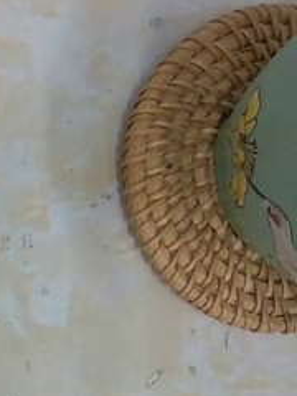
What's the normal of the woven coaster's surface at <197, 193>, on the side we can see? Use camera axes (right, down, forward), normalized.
x=0.56, y=-0.08, z=-0.83
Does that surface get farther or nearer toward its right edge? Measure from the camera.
Farther.
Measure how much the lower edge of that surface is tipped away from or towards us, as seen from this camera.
6° towards us.
